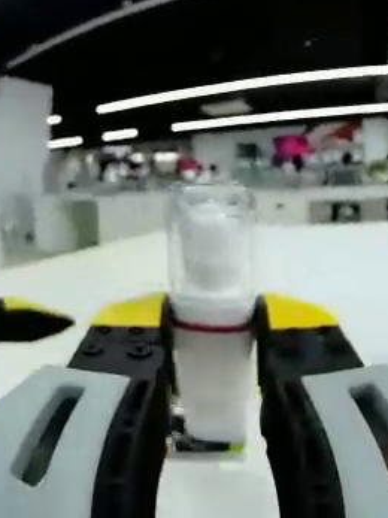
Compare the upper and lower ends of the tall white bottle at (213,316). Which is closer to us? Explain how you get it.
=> Ends: upper (214,184); lower (213,446)
Axis, lower to upper (right, down, forward): [-0.01, -0.91, -0.42]
Result: upper
